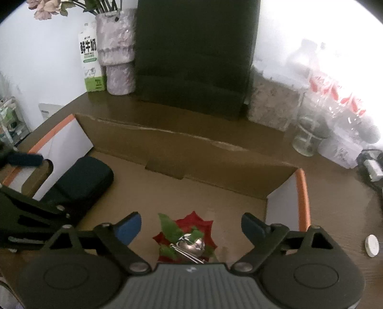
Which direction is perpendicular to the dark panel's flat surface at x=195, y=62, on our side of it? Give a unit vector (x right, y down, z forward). x=-0.39, y=0.58, z=-0.71
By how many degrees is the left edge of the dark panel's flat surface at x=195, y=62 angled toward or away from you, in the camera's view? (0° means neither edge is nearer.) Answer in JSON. {"direction": "away", "degrees": 22}
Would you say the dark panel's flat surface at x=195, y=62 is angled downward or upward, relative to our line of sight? Down
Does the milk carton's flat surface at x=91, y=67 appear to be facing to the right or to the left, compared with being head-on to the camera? Left
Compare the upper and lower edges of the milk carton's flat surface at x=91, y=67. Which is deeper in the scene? The lower edge
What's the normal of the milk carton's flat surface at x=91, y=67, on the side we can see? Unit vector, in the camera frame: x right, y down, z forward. x=-0.11, y=0.65, z=-0.75
